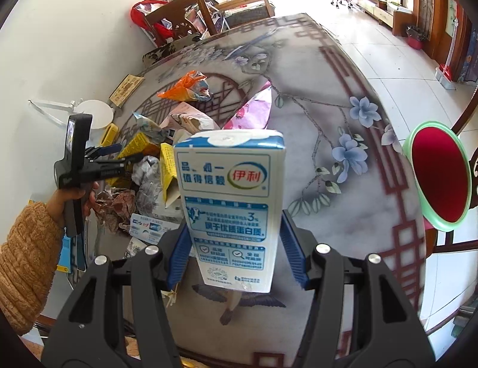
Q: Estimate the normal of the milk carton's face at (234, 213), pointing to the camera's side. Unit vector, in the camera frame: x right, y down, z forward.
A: (-0.19, 0.47, -0.86)
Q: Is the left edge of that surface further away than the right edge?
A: Yes
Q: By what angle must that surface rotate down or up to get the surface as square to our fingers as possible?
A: Turn it up by 9 degrees
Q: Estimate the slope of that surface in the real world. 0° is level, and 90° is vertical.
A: 48 degrees
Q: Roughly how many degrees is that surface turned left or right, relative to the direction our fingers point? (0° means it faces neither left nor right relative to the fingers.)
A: Left by 11 degrees
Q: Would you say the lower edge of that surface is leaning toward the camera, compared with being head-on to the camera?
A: No
